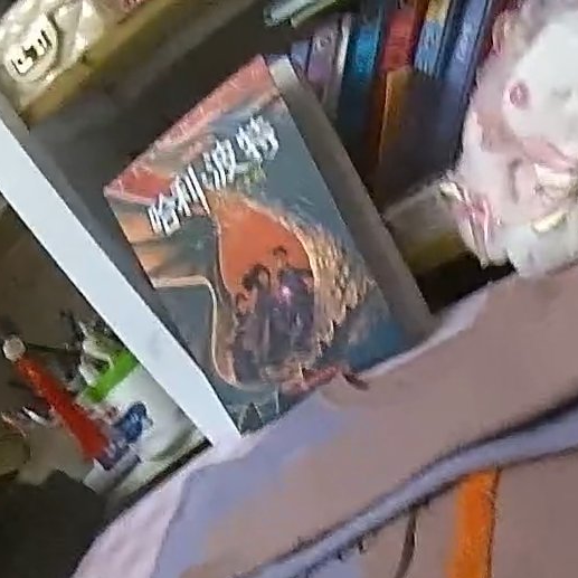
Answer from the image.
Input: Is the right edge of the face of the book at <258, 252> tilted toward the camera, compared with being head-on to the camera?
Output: yes
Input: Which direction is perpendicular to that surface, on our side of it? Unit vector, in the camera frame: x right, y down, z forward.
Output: [-0.52, 0.27, -0.81]
